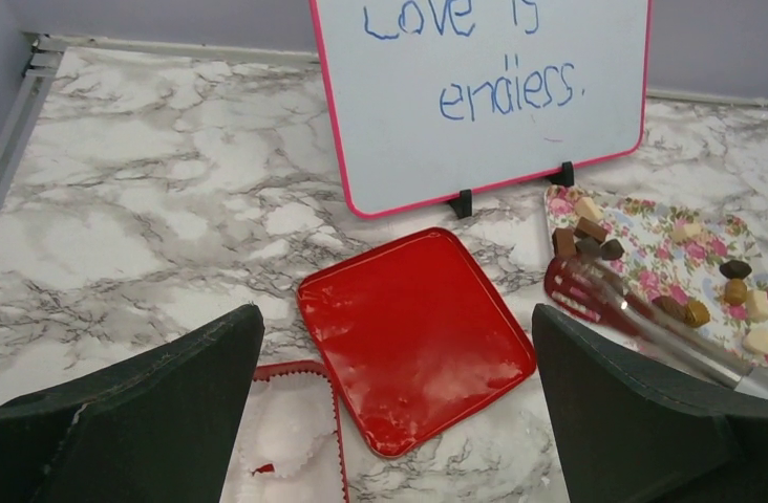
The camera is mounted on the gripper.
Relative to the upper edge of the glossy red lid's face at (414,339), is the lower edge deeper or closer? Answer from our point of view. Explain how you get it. Normal (right, down, forward): (0.14, -0.51, -0.85)
Result: closer
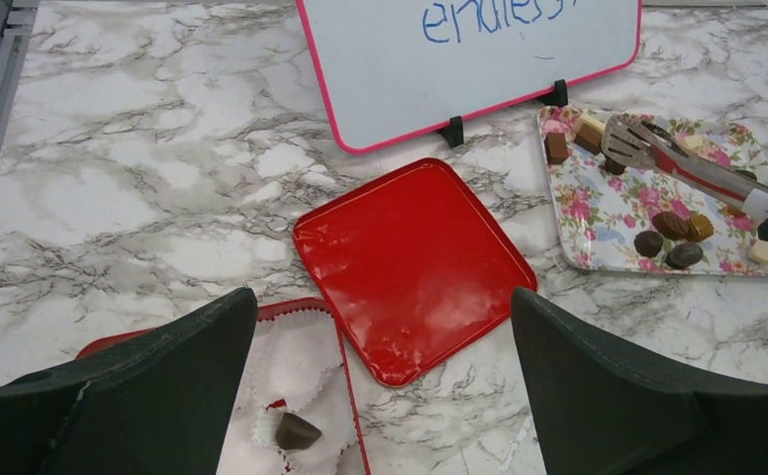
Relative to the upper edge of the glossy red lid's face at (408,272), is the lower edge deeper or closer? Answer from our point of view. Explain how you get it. Normal (right, down, forward): (0.10, -0.43, -0.90)
Result: closer
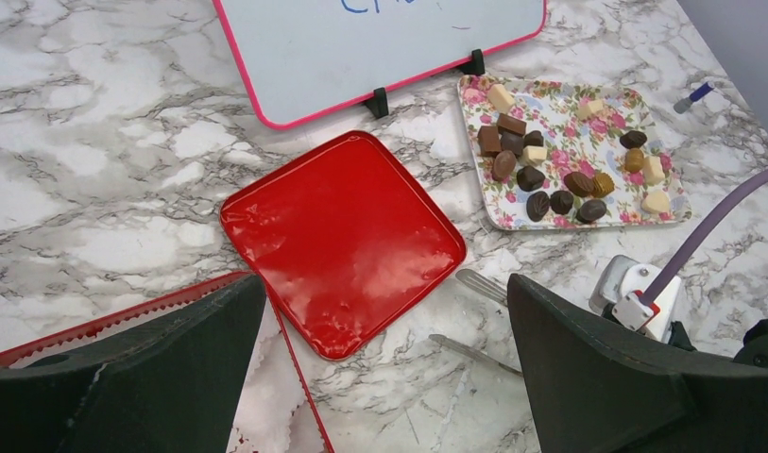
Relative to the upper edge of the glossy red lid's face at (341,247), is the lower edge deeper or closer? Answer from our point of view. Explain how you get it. Normal (right, down, forward): (0.21, -0.38, -0.90)
Result: closer
